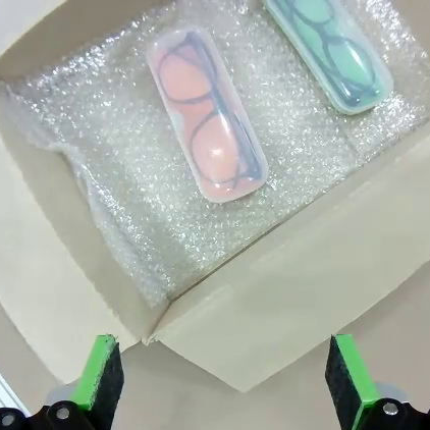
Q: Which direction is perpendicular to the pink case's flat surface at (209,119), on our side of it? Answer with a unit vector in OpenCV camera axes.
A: (-0.05, 0.00, -1.00)
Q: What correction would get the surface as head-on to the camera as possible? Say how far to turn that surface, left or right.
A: turn it 4° right
